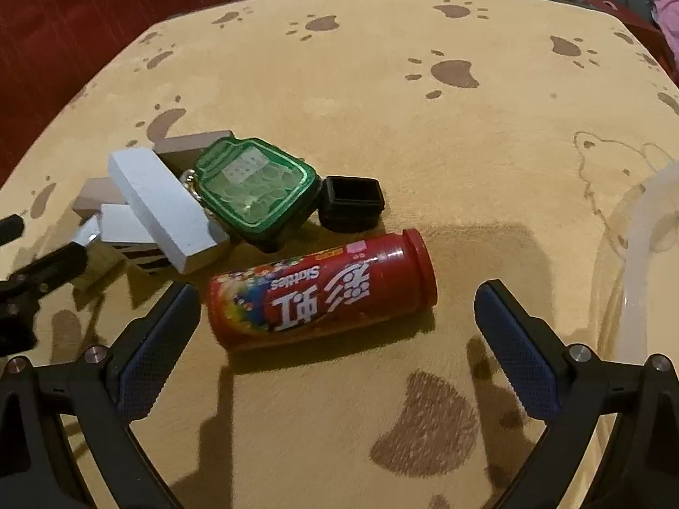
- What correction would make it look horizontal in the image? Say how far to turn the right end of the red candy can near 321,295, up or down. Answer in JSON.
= {"turn": "down", "degrees": 15}
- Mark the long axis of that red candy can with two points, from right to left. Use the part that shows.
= 431,262 and 209,320
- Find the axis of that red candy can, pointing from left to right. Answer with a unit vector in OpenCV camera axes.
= x=0.96, y=-0.27, z=-0.01
